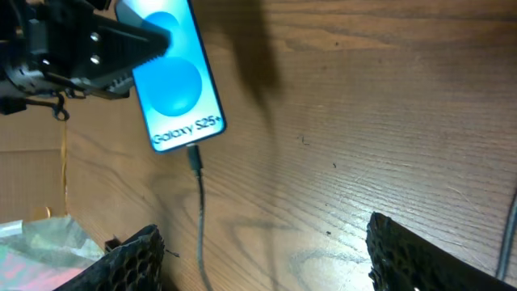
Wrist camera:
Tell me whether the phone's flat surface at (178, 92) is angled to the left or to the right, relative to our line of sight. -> Left.
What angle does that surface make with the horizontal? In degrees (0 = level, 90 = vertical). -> 32 deg.
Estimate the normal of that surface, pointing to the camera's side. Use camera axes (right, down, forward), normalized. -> x=-0.13, y=0.03, z=-0.99
